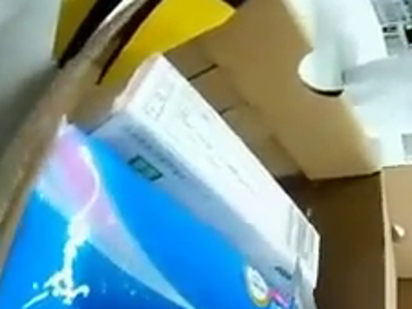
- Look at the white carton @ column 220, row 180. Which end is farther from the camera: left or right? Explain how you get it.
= Ends: left column 115, row 90; right column 322, row 278
Axis, right to left (right, down, forward): [-0.63, -0.62, -0.47]
Result: the right end
